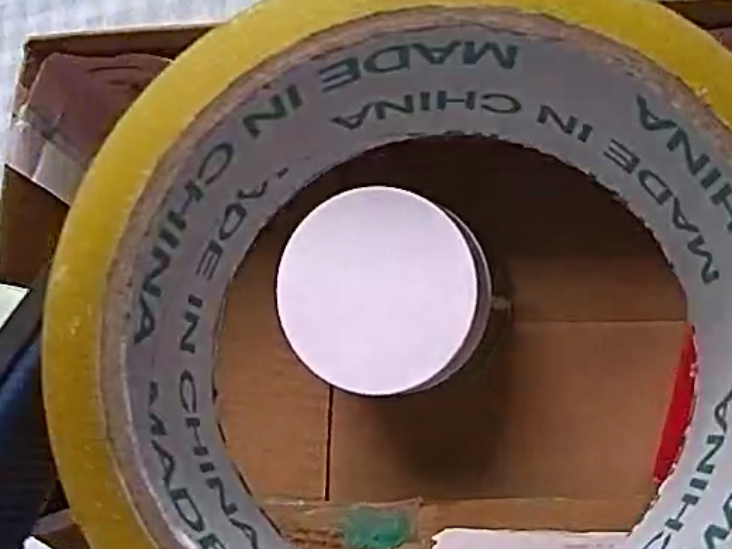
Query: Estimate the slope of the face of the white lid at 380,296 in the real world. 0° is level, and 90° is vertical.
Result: 1°
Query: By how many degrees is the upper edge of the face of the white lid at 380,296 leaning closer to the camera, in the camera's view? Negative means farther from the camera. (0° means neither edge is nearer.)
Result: -4
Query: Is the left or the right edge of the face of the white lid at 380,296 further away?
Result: left
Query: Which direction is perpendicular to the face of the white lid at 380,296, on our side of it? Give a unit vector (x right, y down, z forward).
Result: [-0.37, -0.09, -0.92]
